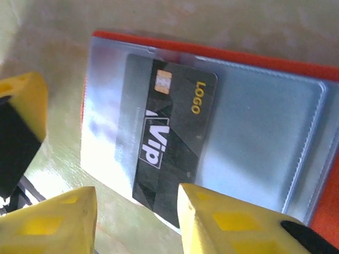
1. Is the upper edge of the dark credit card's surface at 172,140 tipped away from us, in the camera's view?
No.
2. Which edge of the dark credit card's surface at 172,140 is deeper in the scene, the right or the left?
The left edge.
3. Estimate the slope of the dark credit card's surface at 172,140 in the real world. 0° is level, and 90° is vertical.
2 deg.
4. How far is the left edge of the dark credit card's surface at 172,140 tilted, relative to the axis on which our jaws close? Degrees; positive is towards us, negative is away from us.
-39
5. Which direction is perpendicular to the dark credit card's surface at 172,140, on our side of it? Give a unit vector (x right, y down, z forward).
[-0.52, 0.22, -0.82]
